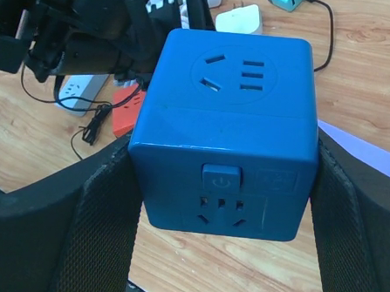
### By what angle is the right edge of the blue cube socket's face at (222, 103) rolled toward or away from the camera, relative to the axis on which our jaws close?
Away by 3 deg.

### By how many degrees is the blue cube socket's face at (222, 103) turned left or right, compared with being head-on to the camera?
0 deg.

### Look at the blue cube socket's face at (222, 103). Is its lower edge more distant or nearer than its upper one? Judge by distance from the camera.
Nearer.

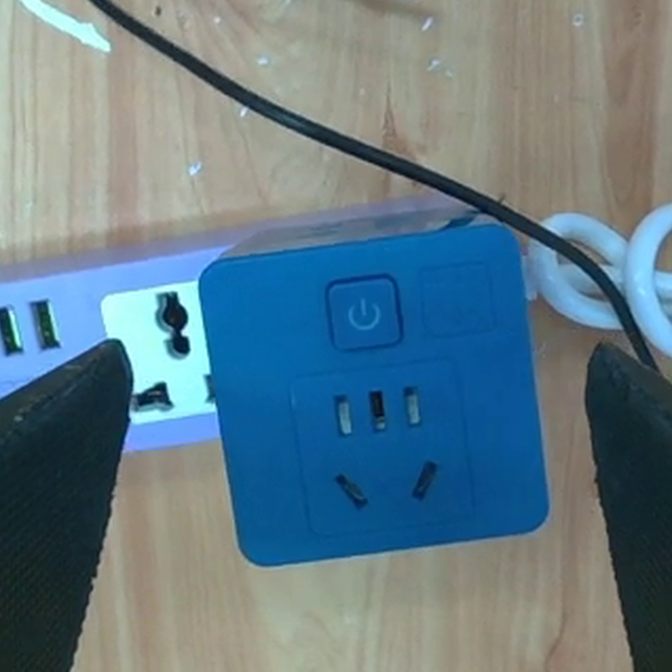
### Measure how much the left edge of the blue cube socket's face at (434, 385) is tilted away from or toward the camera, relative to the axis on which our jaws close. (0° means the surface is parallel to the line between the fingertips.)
Toward by 1 deg.

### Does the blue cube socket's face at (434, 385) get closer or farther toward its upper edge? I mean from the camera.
Closer.

